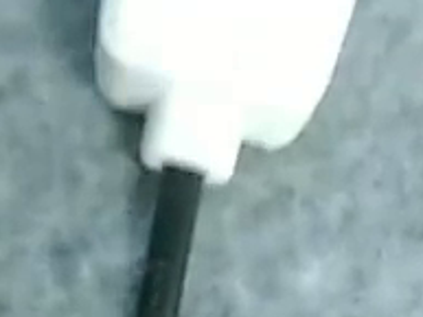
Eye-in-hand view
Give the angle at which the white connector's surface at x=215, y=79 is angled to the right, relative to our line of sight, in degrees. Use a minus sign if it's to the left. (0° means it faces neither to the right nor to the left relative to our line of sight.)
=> 2
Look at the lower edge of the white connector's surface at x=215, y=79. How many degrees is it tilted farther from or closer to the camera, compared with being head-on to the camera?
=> 5 deg closer to the camera.
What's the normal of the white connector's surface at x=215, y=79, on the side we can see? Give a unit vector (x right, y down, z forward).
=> x=0.04, y=-0.02, z=-1.00
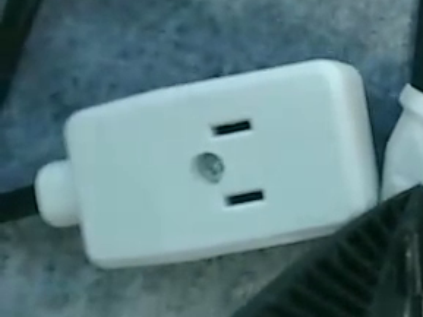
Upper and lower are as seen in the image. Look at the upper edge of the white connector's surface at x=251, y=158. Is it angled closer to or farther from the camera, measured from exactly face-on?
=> Closer to the camera.
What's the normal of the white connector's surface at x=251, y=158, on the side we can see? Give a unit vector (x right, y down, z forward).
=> x=-0.32, y=0.18, z=-0.93
